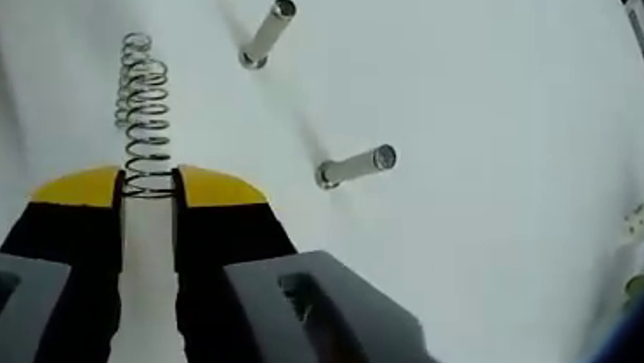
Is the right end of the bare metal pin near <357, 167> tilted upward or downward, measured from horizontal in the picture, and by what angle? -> up by 17°
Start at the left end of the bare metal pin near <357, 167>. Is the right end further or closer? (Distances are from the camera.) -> closer
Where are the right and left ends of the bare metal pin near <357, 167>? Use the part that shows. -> <396, 154> and <316, 178>
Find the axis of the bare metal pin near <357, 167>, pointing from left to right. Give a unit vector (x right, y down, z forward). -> [0.46, -0.09, -0.88]
